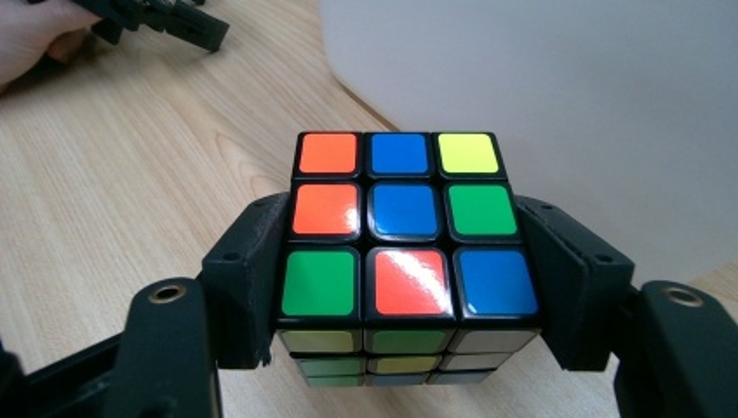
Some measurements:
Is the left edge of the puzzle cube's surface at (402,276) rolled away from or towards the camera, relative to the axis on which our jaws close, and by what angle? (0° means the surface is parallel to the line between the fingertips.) 1° away
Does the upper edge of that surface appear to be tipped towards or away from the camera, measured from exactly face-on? away
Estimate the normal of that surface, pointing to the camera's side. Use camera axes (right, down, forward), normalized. x=0.00, y=-0.56, z=-0.83
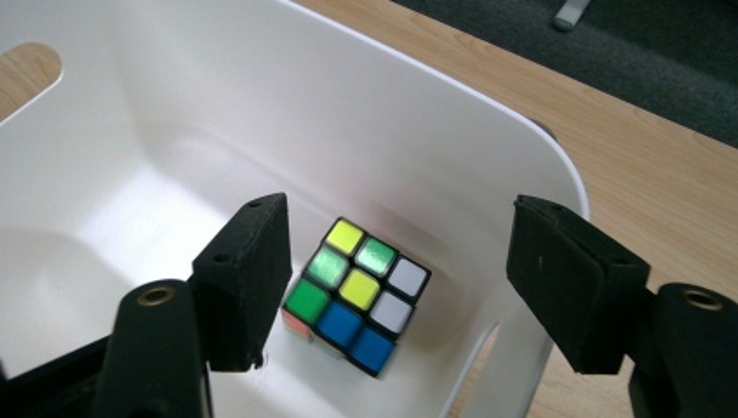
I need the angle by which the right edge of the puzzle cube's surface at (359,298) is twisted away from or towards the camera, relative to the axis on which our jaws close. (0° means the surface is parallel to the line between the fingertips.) 0°
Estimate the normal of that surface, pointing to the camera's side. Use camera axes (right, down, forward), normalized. x=0.02, y=-0.38, z=-0.93
